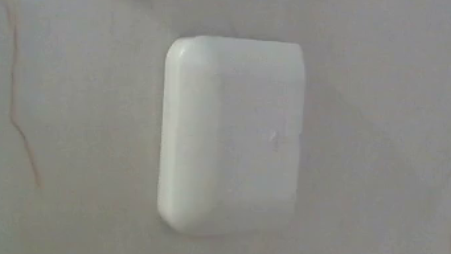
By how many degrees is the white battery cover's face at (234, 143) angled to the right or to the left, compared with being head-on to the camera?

27 degrees right

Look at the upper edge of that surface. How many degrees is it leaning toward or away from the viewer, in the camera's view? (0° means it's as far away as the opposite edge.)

11 degrees toward

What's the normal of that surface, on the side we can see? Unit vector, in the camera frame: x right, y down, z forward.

[0.43, 0.15, -0.89]

